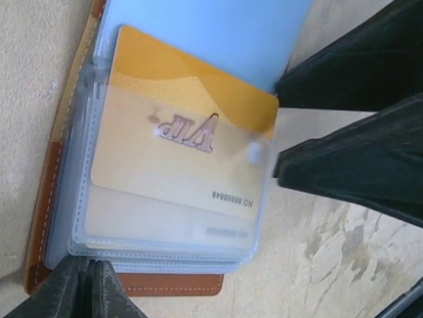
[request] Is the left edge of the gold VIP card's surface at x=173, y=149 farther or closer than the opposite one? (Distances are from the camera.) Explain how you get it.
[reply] Normal (right, down, forward): [0.70, 0.08, -0.71]
Result: Closer.
